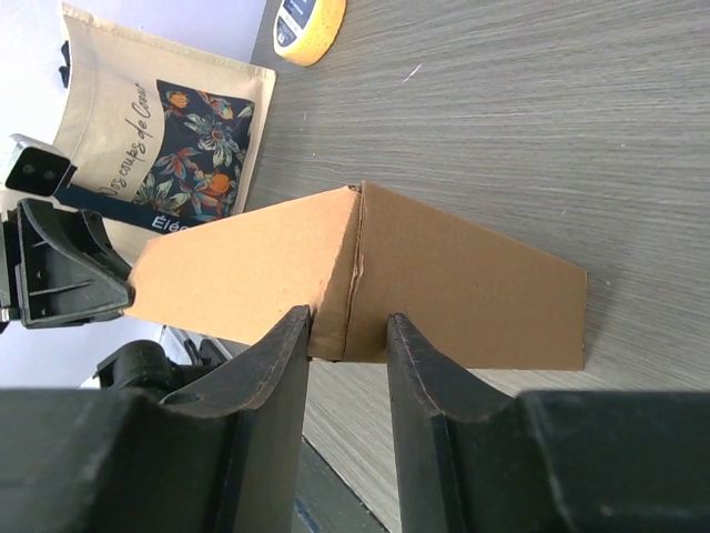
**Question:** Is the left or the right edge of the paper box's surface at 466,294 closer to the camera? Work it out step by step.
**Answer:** Normal (right, down, forward): x=0.63, y=0.00, z=-0.78
Result: left

